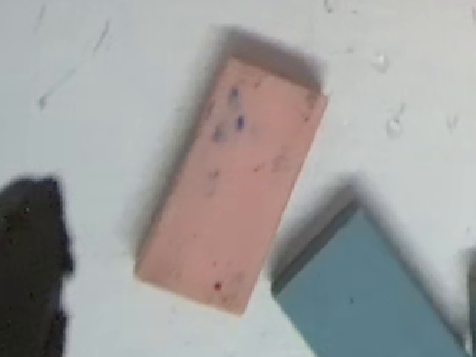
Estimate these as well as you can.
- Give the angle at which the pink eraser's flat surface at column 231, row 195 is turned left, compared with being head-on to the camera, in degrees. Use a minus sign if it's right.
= -6
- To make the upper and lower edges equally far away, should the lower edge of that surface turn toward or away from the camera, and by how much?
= turn it 13 degrees toward the camera
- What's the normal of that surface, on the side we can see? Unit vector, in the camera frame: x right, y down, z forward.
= x=0.10, y=0.21, z=-0.97
